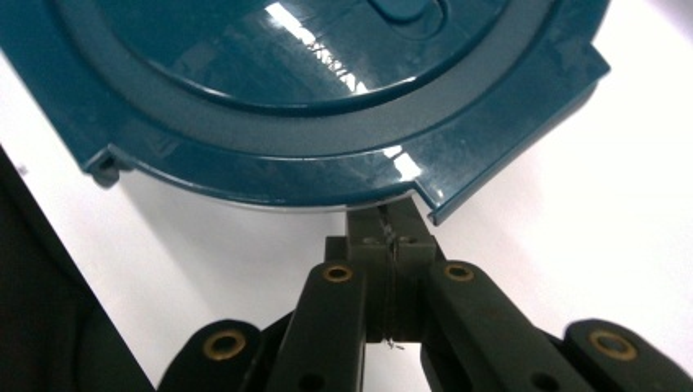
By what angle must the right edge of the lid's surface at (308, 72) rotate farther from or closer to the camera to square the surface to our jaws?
turn it farther from the camera by 1°
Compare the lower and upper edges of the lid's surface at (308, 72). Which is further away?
the upper edge
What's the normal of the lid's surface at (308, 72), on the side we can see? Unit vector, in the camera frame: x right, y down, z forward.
[-0.01, -0.14, -0.99]
